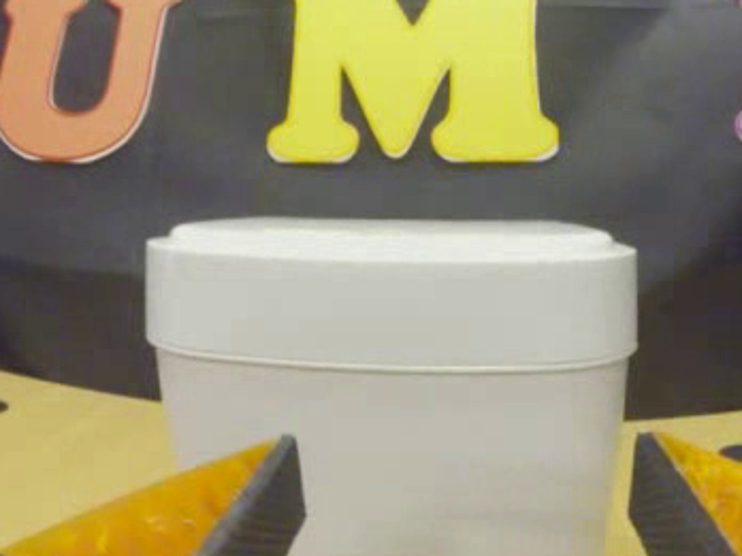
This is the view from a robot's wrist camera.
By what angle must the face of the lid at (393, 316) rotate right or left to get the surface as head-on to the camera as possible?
Turn it 4° right
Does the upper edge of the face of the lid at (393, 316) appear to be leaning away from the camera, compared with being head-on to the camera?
No
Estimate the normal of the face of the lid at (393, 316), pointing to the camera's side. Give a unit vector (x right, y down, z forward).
[-0.10, 0.18, -0.98]
